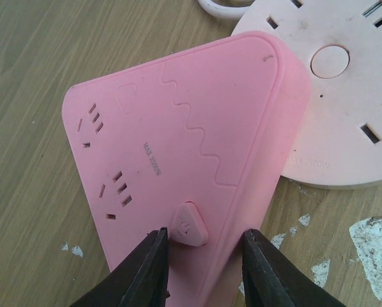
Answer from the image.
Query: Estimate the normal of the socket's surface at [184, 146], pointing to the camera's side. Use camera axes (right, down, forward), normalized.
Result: x=-0.60, y=-0.08, z=-0.79
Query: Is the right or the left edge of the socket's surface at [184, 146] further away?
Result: the left edge
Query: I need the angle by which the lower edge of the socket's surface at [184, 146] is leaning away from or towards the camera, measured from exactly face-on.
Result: towards the camera by 8°
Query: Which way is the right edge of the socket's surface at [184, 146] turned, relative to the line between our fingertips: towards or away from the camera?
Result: towards the camera
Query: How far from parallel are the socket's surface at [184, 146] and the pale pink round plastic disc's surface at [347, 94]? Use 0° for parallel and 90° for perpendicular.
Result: 11°
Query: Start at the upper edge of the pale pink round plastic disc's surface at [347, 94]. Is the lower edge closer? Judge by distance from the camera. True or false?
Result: true
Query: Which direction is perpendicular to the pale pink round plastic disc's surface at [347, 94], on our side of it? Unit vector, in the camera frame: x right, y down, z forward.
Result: x=-0.47, y=-0.20, z=-0.86
